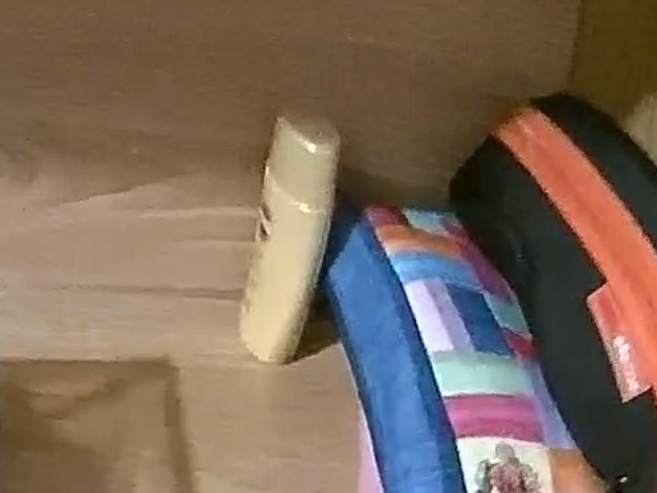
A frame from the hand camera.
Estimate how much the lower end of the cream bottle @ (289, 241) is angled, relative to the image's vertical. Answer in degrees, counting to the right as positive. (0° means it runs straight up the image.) -11
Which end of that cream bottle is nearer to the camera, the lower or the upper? The upper end
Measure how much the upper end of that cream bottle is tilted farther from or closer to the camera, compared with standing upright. 0 deg
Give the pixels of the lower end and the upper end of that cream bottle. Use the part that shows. (262, 363) and (309, 117)
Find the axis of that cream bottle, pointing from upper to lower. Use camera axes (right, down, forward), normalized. x=-0.22, y=0.84, z=0.49
